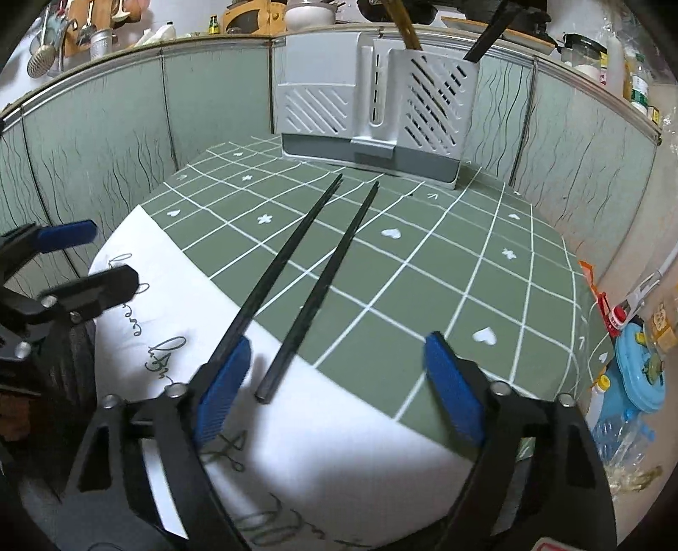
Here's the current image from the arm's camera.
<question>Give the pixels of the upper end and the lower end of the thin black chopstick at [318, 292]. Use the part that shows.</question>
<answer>[377, 182] and [260, 402]</answer>
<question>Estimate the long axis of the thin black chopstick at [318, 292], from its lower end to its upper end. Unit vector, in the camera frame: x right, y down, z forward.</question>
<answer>[0.33, -0.67, 0.67]</answer>
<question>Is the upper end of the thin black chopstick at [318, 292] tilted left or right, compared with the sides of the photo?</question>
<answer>Right.</answer>
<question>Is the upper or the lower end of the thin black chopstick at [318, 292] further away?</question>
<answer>The upper end.</answer>
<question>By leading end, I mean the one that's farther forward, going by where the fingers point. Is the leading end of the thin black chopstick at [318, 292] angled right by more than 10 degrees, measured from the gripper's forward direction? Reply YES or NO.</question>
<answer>YES</answer>
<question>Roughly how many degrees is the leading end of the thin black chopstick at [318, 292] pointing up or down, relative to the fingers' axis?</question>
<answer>29 degrees up.</answer>
